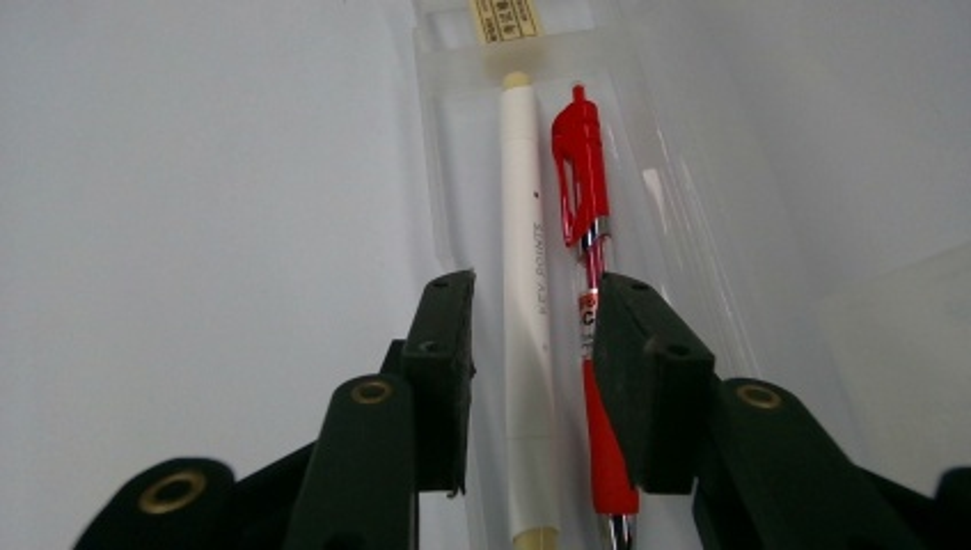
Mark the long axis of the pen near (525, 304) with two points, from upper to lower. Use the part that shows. (516, 74) and (534, 549)
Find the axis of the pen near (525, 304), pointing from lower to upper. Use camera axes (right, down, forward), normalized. x=-0.01, y=-0.93, z=0.37
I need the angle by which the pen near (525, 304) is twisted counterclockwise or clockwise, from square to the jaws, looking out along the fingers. counterclockwise by 1°
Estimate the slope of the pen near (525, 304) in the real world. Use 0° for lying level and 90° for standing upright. 1°
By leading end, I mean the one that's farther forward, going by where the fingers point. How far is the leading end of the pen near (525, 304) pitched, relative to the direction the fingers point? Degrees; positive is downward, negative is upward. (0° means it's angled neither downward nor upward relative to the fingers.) -50
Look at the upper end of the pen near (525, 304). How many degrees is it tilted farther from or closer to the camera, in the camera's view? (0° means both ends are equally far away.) farther from the camera by 22°
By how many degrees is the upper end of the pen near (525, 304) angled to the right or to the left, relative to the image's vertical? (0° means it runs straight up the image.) to the left by 2°
